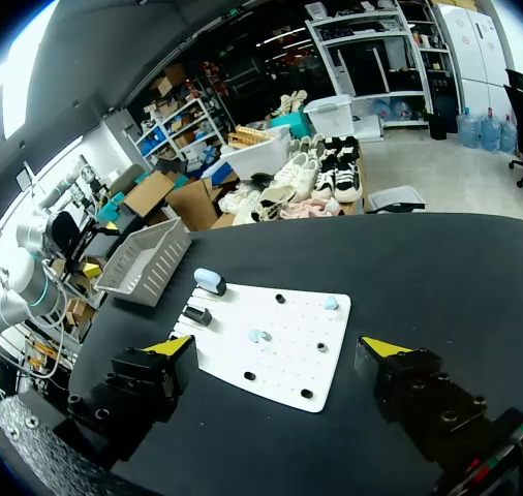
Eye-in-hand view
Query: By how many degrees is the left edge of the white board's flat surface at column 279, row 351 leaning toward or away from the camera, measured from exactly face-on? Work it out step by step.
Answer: Normal (right, down, forward): (-0.43, -0.67, -0.61)
Result: away by 23°
